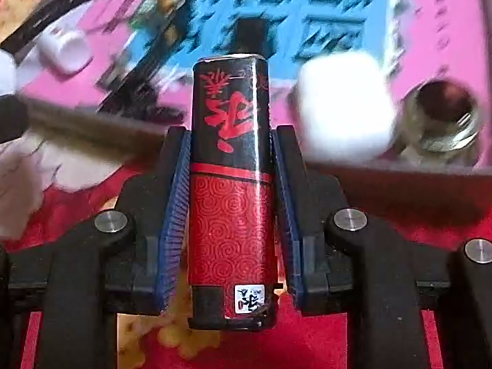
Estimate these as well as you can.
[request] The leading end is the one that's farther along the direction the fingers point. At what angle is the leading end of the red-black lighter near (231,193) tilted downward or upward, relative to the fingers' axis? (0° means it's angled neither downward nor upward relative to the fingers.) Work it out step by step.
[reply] Ends: upper (230,54); lower (232,331)
Axis, lower to upper (right, down, forward): x=-0.02, y=-0.98, z=0.22
Fingers: x=-0.03, y=-0.58, z=0.81
Result: 42 degrees upward
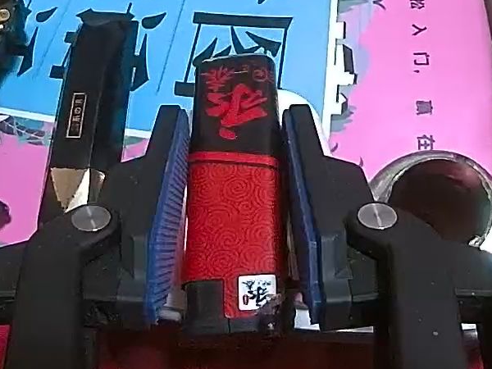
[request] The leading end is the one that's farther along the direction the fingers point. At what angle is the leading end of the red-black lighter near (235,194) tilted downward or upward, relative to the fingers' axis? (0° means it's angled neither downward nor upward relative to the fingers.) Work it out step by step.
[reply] Ends: upper (236,54); lower (234,332)
Axis, lower to upper (right, down, forward): x=0.00, y=-0.91, z=0.42
Fingers: x=-0.02, y=-0.60, z=0.80
Result: 29 degrees upward
